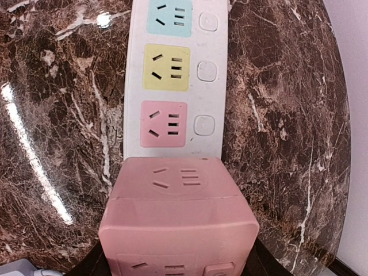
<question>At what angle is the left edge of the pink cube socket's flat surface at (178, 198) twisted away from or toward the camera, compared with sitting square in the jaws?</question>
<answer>3 degrees toward</answer>
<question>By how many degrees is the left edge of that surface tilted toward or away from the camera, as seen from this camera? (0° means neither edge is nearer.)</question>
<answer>4 degrees toward</answer>
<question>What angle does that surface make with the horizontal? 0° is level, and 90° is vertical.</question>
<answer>81 degrees</answer>
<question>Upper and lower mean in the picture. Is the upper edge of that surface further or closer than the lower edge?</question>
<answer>further</answer>
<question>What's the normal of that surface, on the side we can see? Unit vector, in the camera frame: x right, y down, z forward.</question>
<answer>x=0.05, y=-0.94, z=-0.33</answer>
